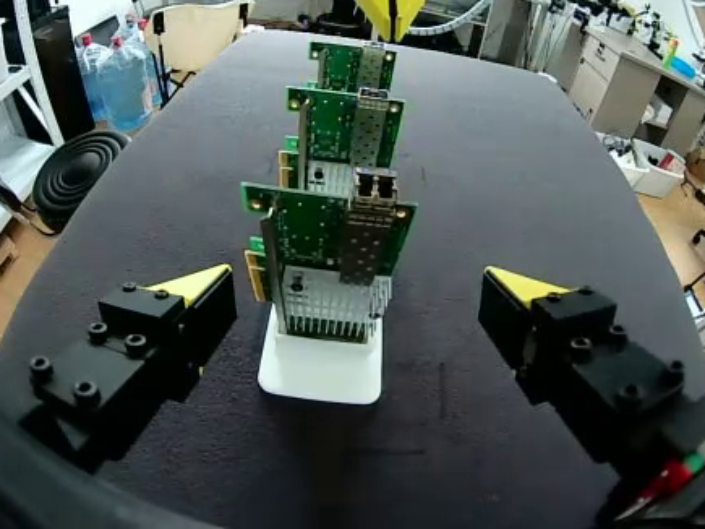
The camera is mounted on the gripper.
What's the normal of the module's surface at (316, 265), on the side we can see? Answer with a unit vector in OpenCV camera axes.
[-0.08, 0.76, -0.65]
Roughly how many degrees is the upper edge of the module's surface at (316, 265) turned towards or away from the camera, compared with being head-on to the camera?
towards by 50°
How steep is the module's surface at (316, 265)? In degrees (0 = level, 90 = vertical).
83°
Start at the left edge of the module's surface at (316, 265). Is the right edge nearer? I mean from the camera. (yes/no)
yes
